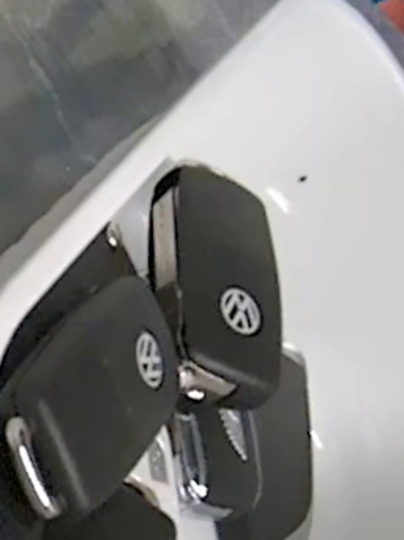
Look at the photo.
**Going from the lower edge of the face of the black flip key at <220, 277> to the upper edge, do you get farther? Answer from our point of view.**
Yes.

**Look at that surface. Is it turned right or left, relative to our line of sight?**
Right.

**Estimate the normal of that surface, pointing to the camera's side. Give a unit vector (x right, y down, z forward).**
x=0.67, y=-0.50, z=-0.55

